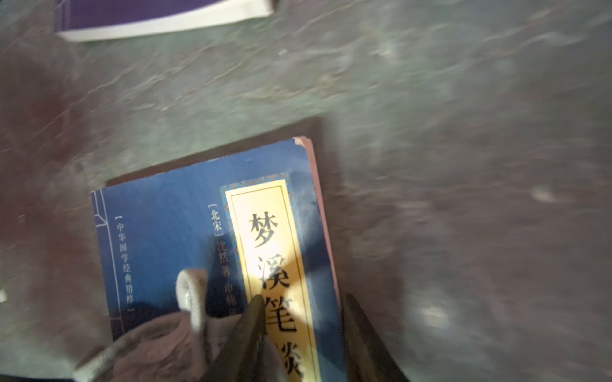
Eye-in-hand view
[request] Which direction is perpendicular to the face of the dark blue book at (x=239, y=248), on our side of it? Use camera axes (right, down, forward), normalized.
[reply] [-0.23, 0.02, -0.97]
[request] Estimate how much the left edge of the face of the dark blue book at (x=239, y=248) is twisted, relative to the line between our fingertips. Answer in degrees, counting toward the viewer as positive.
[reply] -14
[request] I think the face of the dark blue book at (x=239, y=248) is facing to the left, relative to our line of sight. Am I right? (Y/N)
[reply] Y
